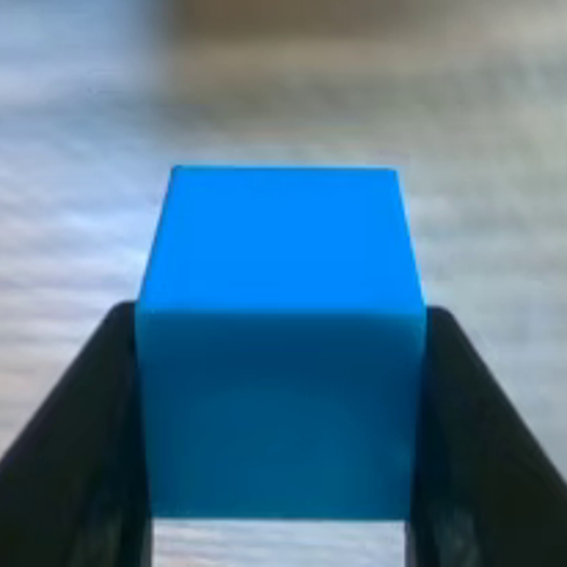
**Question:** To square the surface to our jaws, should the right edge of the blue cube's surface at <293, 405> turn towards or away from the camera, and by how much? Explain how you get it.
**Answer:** Normal (right, down, forward): x=0.01, y=0.49, z=-0.87
Line between the fingertips: x=1.00, y=0.02, z=0.01
Result: Turn it towards the camera by 1 deg

